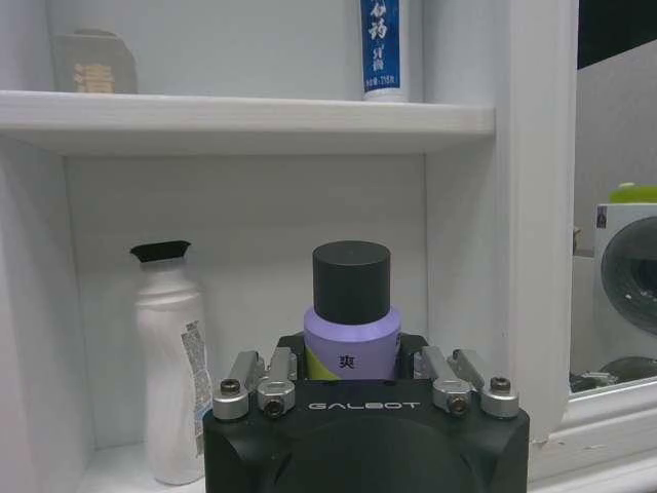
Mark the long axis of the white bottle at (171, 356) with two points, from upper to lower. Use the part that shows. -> (164, 242) and (180, 484)
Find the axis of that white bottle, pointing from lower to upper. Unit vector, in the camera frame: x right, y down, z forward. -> [-0.05, -1.00, -0.02]
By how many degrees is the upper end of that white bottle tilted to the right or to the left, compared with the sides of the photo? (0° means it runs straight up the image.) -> 4° left
